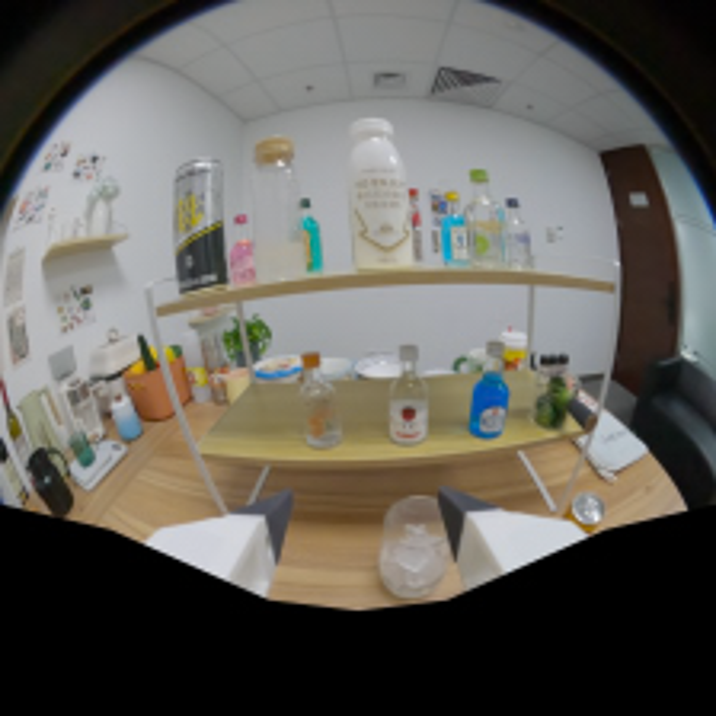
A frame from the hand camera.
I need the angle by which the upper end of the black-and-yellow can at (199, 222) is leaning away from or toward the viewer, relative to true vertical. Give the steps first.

Ends: upper (200, 159); lower (204, 287)
Axis, lower to upper (right, down, forward): (-0.09, -0.95, -0.31)
Up: (-0.08, -0.95, -0.31)
Result: 1 degree away

